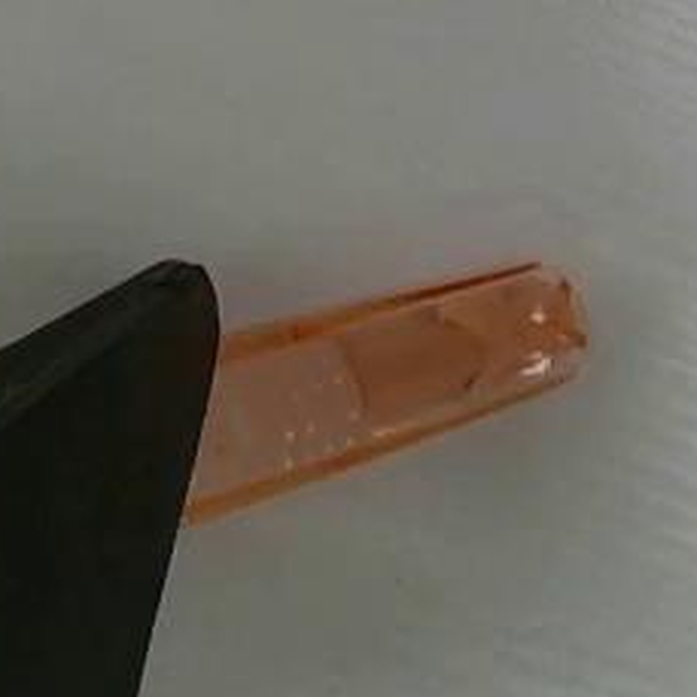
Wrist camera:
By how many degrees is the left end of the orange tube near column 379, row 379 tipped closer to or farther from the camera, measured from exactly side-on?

Farther by 5°

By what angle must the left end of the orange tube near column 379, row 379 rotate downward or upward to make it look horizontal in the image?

Turn it up by 19°

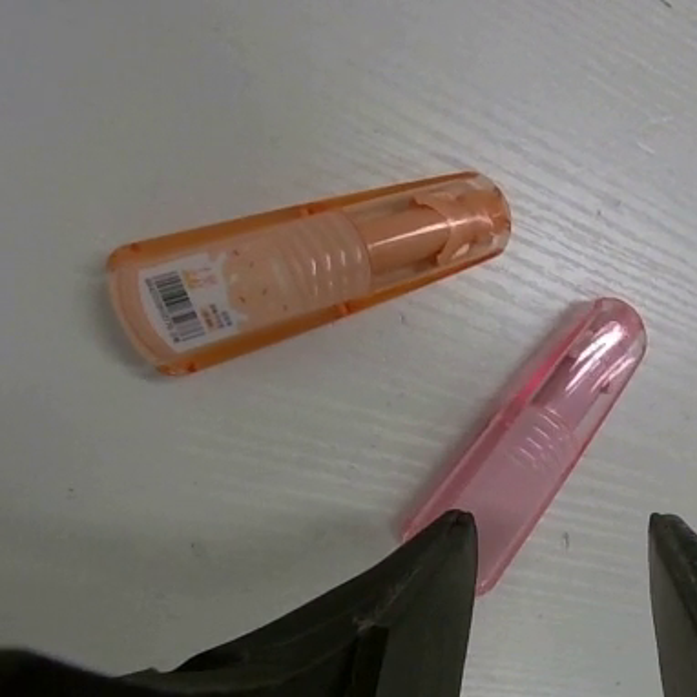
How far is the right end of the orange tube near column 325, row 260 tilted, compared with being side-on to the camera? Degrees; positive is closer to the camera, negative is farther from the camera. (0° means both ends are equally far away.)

-11

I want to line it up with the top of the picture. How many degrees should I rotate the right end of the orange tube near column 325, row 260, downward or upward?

Turn it down by 17°

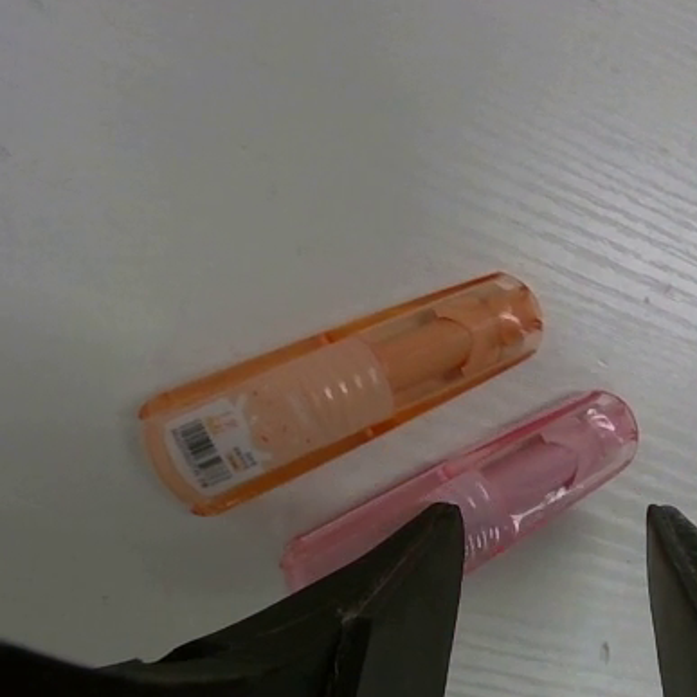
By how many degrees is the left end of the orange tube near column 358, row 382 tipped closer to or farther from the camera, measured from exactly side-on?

Farther by 1°

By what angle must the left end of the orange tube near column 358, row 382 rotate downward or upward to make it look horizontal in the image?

Turn it up by 23°

